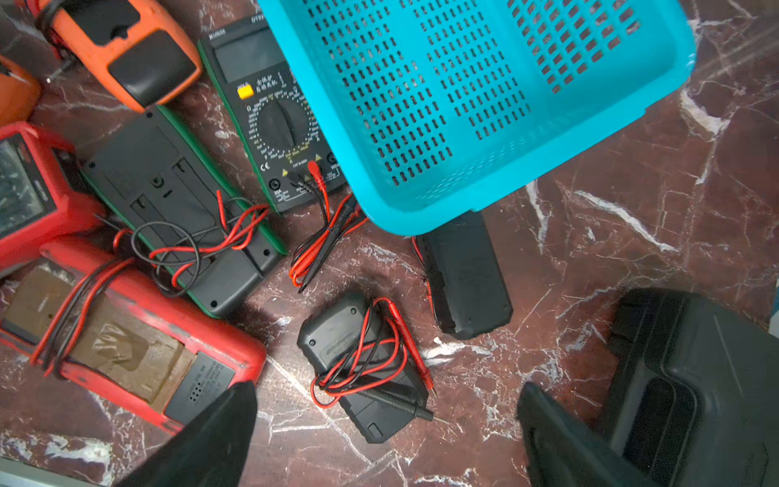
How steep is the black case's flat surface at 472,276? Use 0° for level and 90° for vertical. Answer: 20°.
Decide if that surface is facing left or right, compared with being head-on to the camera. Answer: Right.
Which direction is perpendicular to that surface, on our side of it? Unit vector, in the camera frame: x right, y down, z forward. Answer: x=0.36, y=-0.27, z=-0.89
